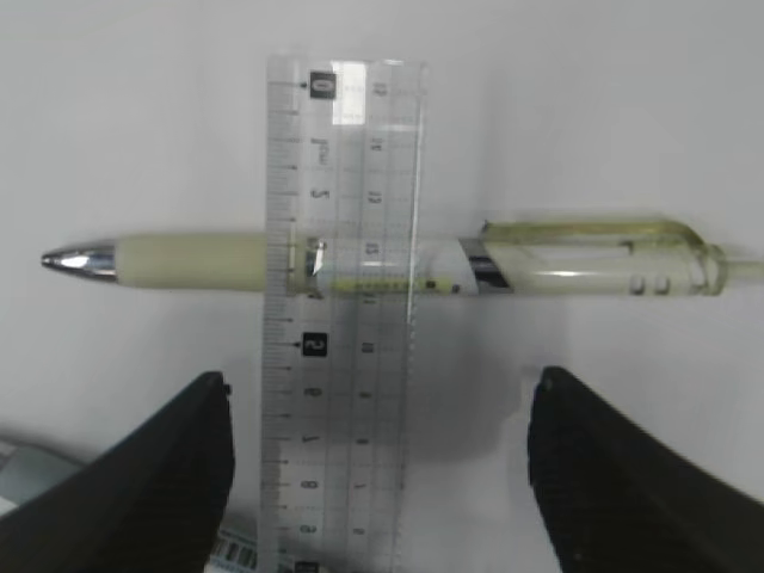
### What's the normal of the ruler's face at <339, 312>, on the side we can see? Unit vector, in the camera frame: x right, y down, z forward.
(0.05, 0.17, -0.98)

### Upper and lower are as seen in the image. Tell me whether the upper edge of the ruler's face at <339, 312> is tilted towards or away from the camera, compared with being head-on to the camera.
Towards the camera

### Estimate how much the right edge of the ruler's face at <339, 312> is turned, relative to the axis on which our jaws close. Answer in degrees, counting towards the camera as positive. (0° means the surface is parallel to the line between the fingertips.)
-2

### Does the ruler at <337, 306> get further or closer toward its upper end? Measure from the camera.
Closer

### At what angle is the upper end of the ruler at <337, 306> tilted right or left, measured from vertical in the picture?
Right by 2 degrees

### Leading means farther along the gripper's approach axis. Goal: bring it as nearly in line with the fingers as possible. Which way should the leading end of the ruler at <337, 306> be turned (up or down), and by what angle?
Turn it down by 73 degrees

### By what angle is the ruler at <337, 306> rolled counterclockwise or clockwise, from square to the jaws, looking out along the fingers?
Clockwise by 2 degrees

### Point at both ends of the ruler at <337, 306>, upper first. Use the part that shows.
<343, 58> and <328, 572>

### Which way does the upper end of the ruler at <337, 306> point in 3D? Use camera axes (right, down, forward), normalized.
(0.04, -0.98, -0.17)

